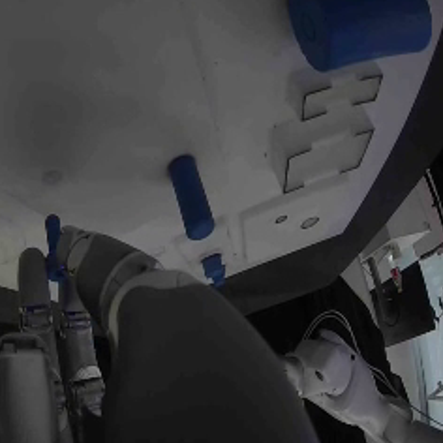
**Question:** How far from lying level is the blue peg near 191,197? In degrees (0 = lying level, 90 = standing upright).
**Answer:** 89 deg

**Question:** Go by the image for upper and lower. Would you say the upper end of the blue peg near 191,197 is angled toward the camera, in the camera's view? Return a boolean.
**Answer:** False

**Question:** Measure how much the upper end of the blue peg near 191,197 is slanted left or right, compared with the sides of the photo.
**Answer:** Left by 17 deg

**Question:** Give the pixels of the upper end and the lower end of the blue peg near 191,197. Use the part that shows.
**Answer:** 178,156 and 203,238

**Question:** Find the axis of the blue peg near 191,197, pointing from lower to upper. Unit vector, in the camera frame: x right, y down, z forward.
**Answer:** (-0.32, -0.86, 0.40)

